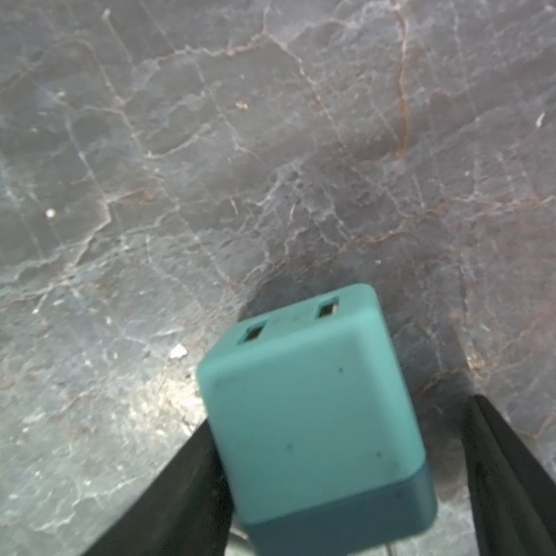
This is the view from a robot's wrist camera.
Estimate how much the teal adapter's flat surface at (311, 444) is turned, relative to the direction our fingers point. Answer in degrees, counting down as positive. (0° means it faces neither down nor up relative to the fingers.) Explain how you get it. Normal (right, down, forward): (-0.20, 0.17, -0.96)
Fingers: (0.17, -0.56, 0.81)
Result: -24
